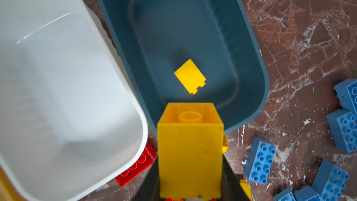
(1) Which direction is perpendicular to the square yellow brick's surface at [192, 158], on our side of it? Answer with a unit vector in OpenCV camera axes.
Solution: x=-0.09, y=0.22, z=-0.97
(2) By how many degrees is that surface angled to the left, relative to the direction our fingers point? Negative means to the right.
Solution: 1
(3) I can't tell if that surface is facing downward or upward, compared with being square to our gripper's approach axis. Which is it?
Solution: Up
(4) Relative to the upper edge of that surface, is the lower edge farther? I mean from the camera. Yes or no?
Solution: Yes
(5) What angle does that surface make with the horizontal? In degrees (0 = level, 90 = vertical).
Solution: 7 degrees
